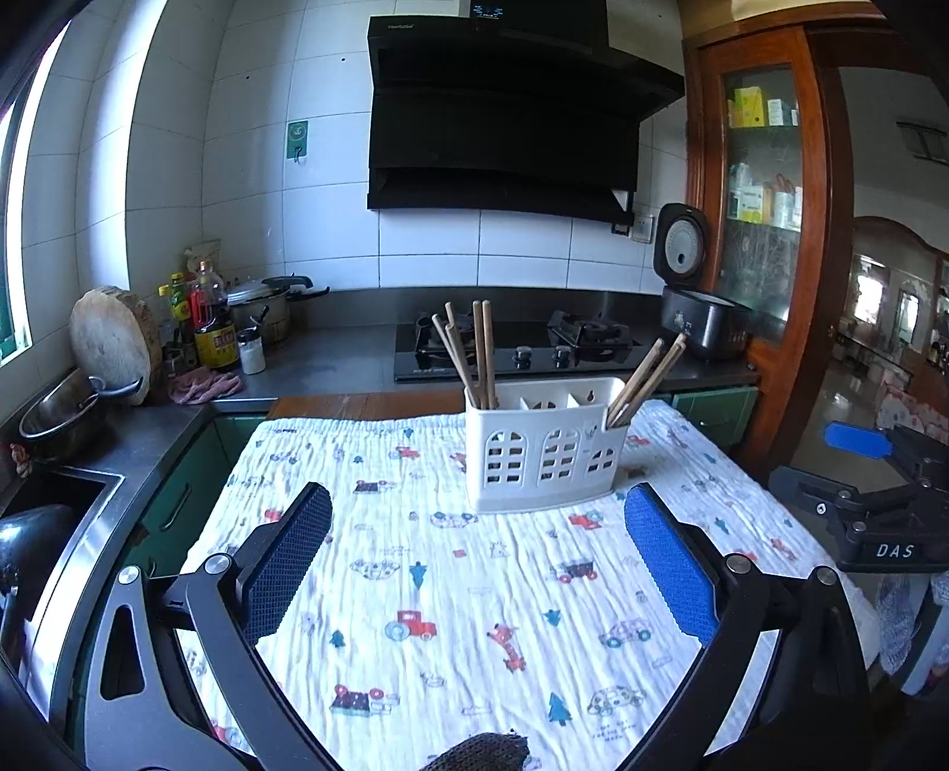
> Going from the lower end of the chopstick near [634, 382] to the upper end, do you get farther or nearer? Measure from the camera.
Nearer.
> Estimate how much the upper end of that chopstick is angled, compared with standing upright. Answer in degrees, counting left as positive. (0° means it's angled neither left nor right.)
-22
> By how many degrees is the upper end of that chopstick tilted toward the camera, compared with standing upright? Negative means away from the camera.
8
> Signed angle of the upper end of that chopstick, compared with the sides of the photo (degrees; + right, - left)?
35
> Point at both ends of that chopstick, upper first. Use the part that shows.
[663, 340] and [604, 423]
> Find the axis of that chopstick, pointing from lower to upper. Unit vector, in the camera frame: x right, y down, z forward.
(0.29, -0.71, -0.64)
